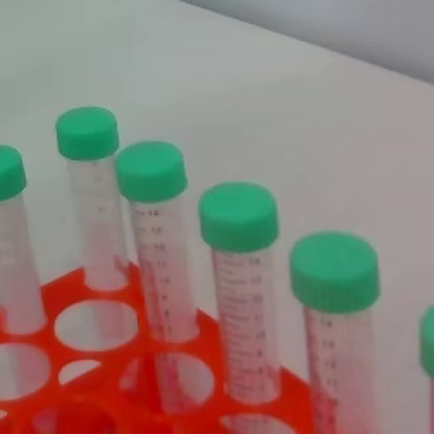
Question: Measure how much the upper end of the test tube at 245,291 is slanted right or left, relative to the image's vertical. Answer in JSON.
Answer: {"direction": "left", "degrees": 5}

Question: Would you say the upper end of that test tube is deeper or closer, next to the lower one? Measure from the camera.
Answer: closer

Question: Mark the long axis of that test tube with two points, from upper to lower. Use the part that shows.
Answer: 236,182 and 255,405

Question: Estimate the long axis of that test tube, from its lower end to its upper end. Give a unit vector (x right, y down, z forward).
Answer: (-0.05, -0.81, -0.59)

